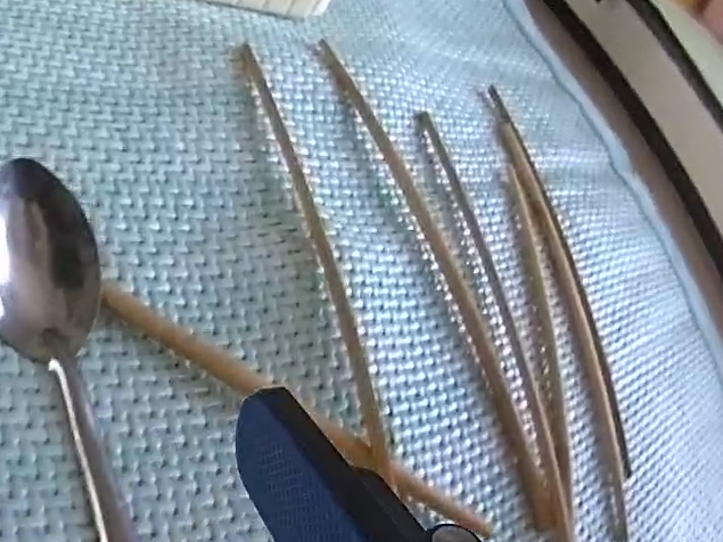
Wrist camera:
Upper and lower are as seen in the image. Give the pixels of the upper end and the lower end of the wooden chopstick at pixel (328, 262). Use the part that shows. (243, 44) and (388, 486)
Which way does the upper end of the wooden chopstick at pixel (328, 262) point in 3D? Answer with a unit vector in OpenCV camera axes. [-0.32, -0.84, 0.44]
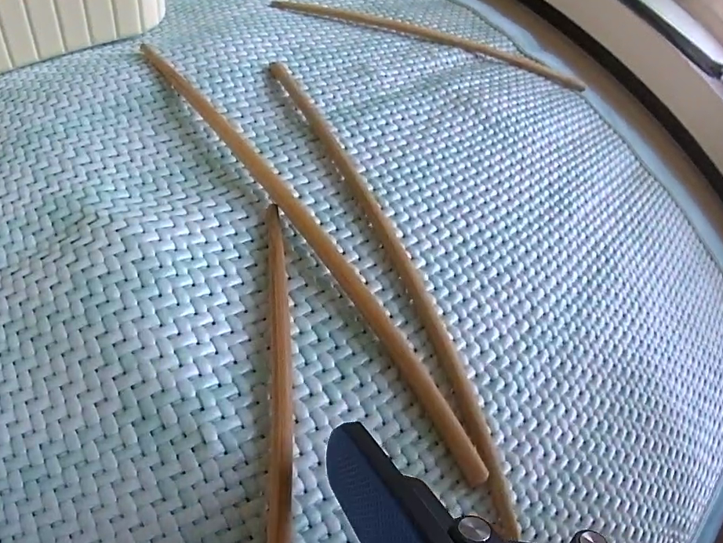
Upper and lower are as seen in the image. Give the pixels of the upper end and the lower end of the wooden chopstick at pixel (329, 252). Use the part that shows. (142, 45) and (481, 483)
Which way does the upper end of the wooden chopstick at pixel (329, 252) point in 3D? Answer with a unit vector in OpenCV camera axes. [-0.60, -0.75, 0.29]
